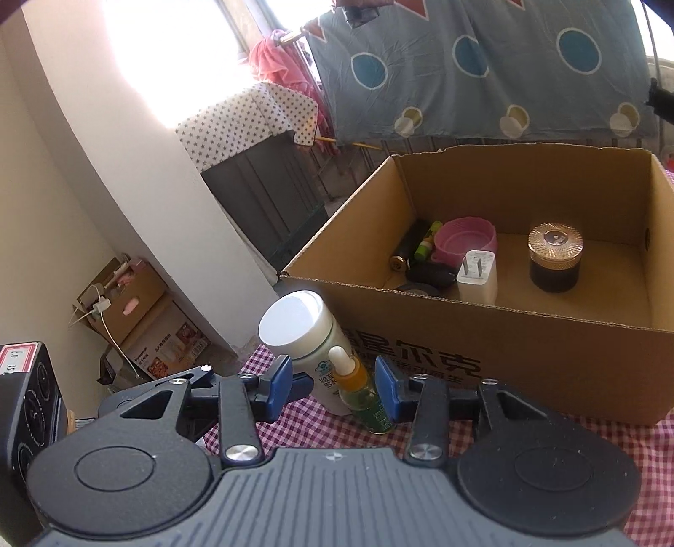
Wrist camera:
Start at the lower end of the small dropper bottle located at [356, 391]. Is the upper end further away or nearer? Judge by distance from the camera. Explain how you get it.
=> Ends: upper [332, 347]; lower [381, 435]
Axis, lower to upper (right, down, forward): [-0.40, -0.86, -0.32]
Result: nearer
